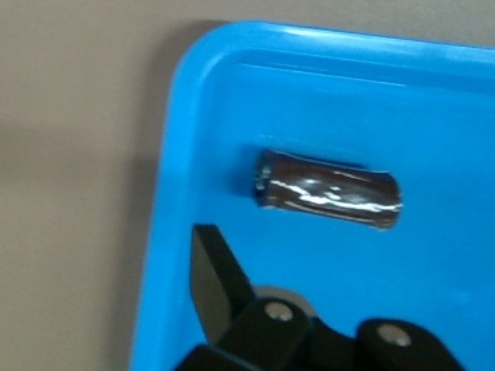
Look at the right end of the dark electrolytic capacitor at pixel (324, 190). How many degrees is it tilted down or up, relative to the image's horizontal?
Down by 13°
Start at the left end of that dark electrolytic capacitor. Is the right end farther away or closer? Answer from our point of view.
Farther away
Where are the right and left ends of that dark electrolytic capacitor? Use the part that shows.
(401, 208) and (256, 175)
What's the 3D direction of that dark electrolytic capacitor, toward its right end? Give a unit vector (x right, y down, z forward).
[0.96, 0.19, 0.22]
